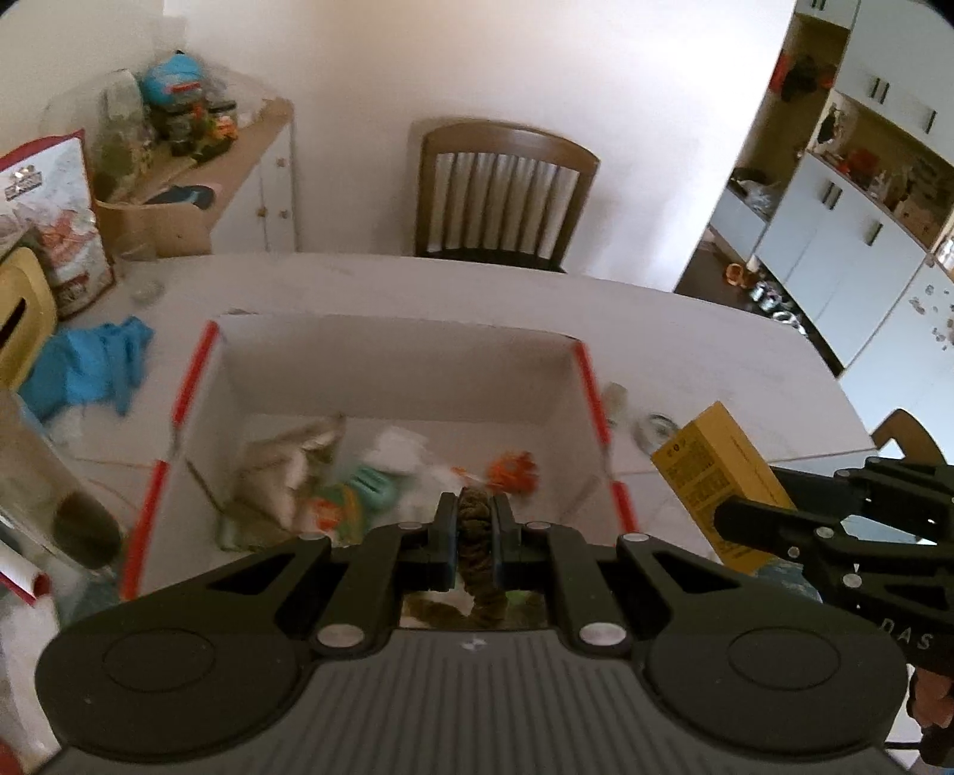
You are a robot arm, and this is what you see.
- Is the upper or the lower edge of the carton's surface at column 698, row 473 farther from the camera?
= Lower.
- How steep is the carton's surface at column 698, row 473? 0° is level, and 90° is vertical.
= 80 deg.
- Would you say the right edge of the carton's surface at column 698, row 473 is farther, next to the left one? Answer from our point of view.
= No.
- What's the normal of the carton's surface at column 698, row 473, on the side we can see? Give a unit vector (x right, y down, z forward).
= x=-0.81, y=0.17, z=-0.57
